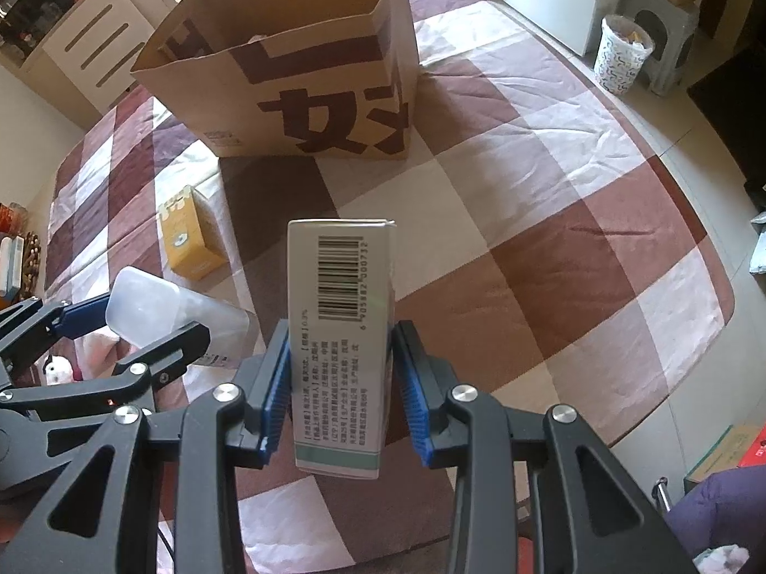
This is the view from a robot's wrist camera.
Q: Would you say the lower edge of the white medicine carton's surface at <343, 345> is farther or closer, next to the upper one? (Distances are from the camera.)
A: farther
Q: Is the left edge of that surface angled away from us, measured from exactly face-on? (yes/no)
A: yes
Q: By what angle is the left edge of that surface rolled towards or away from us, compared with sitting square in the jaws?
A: away from us by 13 degrees
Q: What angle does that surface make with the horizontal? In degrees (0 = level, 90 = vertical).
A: 21 degrees
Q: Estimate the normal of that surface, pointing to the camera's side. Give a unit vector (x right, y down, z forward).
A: x=-0.10, y=0.16, z=-0.98
